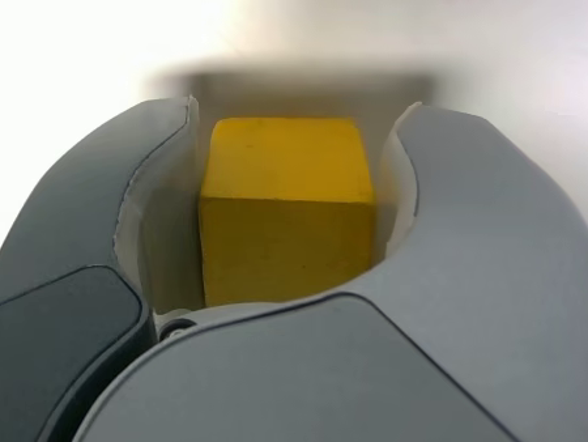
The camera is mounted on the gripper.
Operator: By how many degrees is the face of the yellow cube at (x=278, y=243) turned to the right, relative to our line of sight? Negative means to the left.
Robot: 0
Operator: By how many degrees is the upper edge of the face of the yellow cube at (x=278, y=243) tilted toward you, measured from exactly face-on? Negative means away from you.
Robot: 37
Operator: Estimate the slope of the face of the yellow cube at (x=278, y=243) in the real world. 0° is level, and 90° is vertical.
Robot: 4 deg
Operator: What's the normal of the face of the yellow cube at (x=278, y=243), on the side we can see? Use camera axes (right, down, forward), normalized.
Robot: [0.03, 0.57, -0.82]
